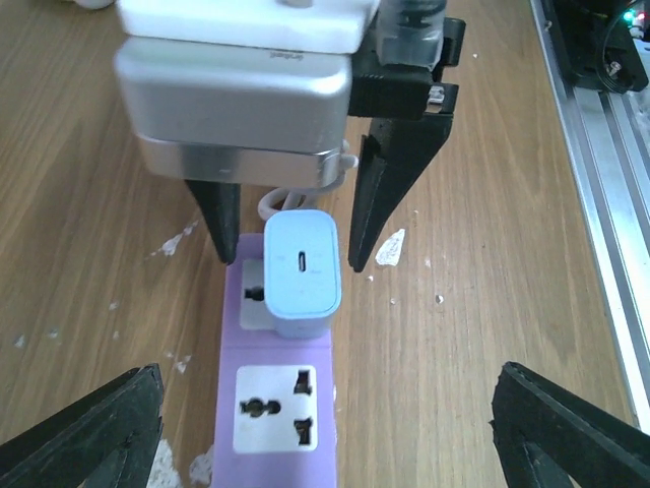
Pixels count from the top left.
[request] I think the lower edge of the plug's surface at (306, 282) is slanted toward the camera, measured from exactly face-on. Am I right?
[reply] Yes
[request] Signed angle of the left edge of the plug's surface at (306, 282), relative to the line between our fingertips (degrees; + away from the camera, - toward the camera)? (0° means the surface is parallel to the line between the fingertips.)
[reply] -4
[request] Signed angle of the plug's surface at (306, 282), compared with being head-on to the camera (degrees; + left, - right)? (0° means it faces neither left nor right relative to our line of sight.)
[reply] -1
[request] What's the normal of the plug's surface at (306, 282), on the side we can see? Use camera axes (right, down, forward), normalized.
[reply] x=0.07, y=-0.36, z=-0.93
